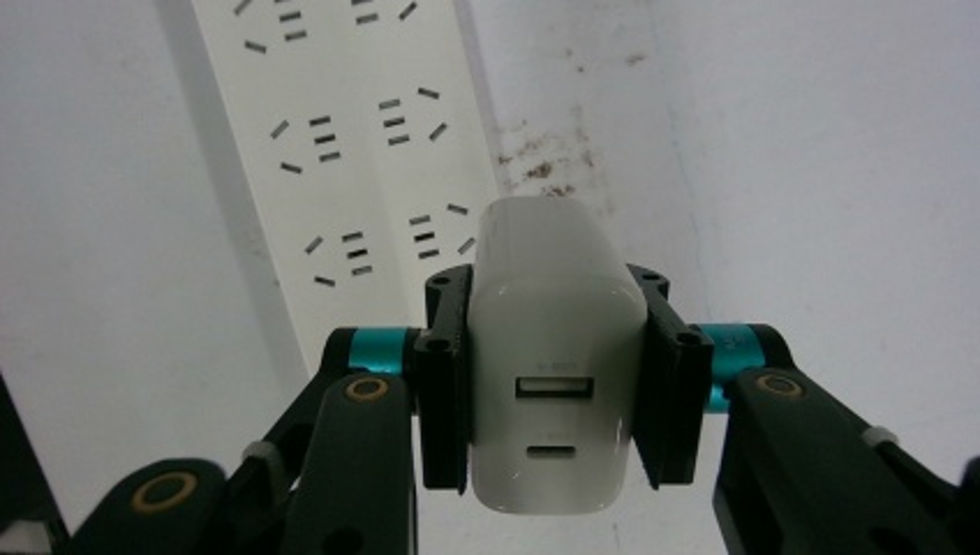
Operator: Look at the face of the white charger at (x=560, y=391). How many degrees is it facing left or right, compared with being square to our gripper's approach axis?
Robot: Right by 1 degree
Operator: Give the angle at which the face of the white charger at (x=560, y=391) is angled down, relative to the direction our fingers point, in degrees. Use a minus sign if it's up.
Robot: 0
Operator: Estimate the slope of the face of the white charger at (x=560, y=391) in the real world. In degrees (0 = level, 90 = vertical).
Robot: 10 degrees
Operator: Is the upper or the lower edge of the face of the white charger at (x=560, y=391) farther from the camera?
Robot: Lower
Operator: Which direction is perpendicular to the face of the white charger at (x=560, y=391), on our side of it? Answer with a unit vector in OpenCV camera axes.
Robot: [0.03, 0.32, -0.95]
